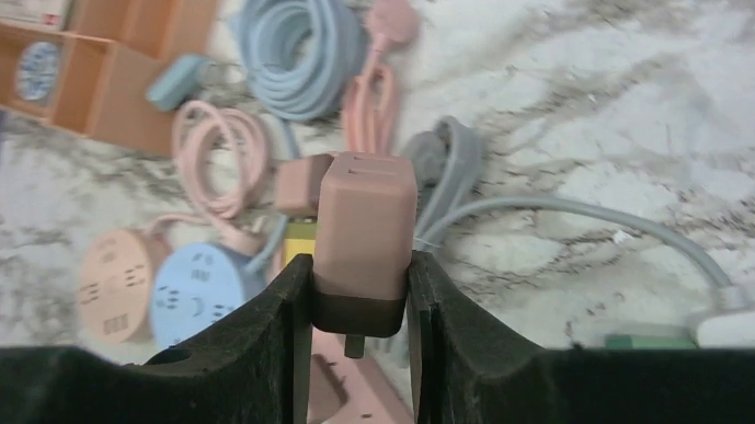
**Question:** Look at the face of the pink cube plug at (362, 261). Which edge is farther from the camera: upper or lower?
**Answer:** lower

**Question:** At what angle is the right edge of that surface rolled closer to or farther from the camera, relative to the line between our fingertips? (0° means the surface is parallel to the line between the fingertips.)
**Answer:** 1 degree farther

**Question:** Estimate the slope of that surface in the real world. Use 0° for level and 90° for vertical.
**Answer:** 35 degrees

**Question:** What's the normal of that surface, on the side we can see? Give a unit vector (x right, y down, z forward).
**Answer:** x=0.02, y=0.27, z=-0.96

